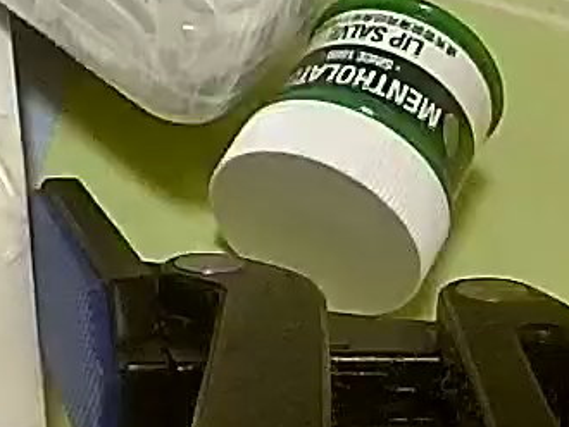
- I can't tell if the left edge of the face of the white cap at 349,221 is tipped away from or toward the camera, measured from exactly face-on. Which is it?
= away
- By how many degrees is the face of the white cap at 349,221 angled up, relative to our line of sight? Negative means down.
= -46
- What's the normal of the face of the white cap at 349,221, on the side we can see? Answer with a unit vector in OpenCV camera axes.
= x=-0.34, y=0.68, z=-0.64
